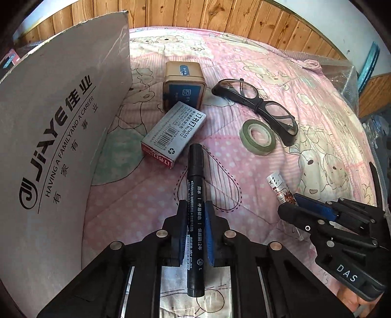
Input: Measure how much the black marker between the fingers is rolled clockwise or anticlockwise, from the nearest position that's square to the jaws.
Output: 0 deg
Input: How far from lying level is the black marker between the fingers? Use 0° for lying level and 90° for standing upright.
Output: 2 deg
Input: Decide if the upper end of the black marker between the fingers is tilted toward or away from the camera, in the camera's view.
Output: away from the camera
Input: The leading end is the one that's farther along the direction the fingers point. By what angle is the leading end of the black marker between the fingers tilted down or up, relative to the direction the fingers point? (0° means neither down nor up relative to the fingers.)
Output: up by 47 deg
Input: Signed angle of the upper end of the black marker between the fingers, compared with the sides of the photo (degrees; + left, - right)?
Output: 0
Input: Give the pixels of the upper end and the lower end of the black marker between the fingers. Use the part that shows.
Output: x=196, y=143 and x=196, y=297
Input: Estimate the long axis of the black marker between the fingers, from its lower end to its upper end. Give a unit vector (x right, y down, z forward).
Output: [0.00, -0.86, 0.51]
